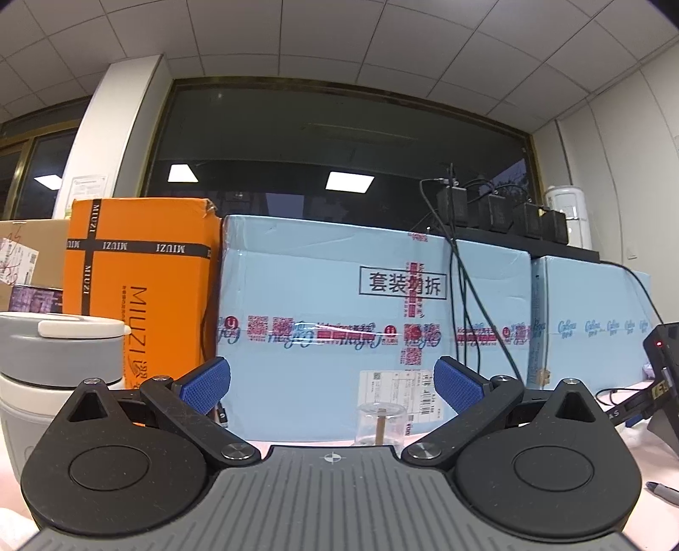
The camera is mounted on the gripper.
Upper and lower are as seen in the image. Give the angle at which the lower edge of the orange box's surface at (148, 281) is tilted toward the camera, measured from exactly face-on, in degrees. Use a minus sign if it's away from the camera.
2

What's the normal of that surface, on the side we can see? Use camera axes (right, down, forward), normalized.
(0.20, -0.05, -0.98)

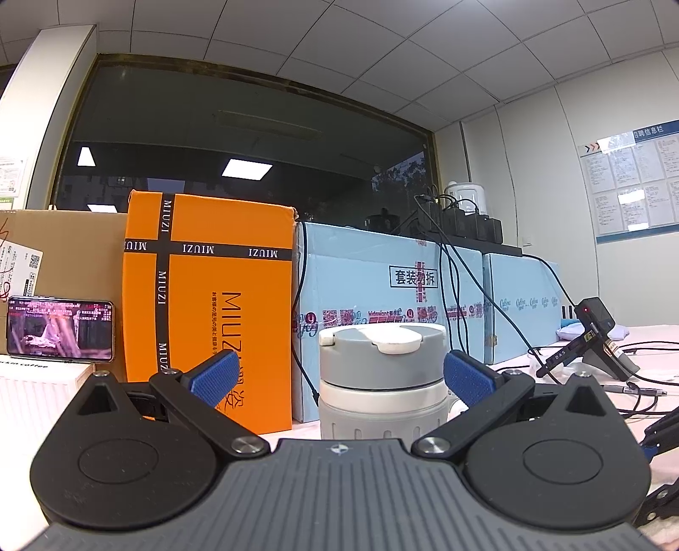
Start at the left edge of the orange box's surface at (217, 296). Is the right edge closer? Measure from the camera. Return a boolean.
false

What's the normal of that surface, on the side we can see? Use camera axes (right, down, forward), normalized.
(0.55, -0.01, -0.84)

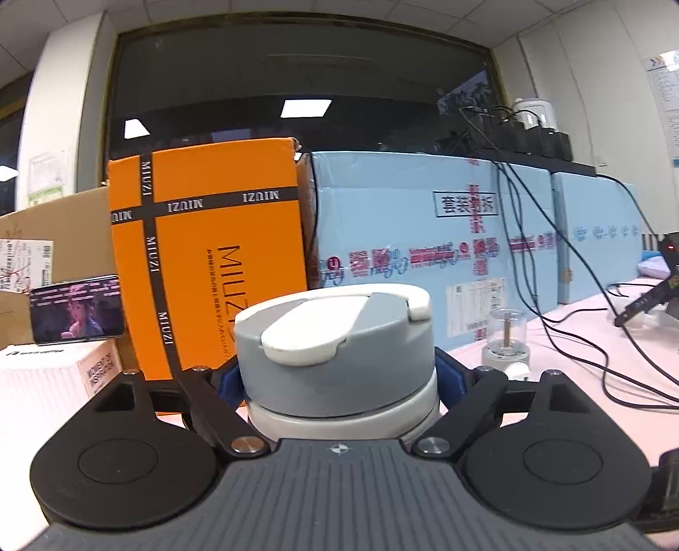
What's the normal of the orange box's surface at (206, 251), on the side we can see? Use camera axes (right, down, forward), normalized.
(0.32, 0.14, -0.94)

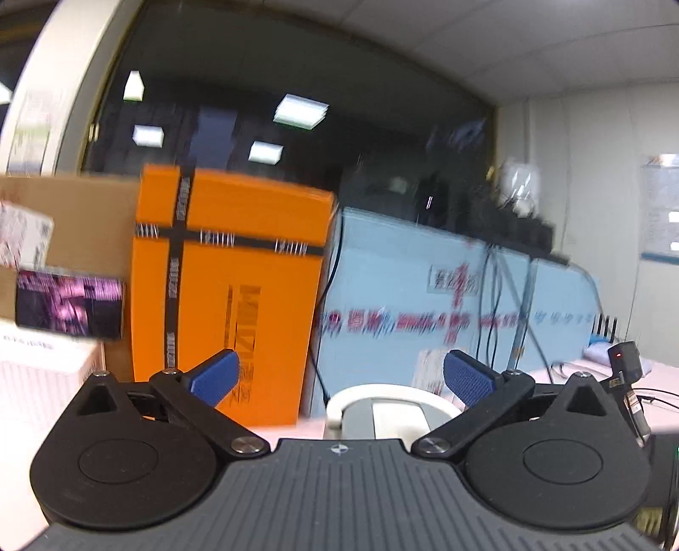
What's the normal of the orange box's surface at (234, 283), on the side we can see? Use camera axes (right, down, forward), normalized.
(0.43, 0.22, -0.87)

